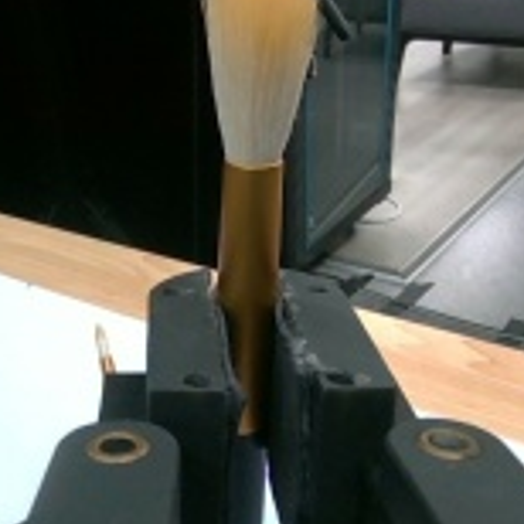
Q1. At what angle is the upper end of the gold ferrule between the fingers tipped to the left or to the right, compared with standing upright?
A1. To the right by 2°.

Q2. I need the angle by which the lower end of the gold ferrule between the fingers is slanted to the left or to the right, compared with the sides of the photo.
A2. 0°.

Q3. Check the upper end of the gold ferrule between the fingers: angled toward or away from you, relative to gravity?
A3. Away from me.

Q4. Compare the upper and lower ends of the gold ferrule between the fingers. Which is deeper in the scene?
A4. The lower end.

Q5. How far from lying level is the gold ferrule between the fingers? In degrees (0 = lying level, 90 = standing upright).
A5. 72°.

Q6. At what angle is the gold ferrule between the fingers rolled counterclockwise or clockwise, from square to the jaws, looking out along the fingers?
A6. Counterclockwise by 2°.

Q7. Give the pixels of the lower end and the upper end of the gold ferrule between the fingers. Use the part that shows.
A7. (251, 433) and (250, 164)

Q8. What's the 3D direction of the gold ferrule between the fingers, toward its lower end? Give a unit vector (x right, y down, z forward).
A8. (0.00, 0.99, 0.15)

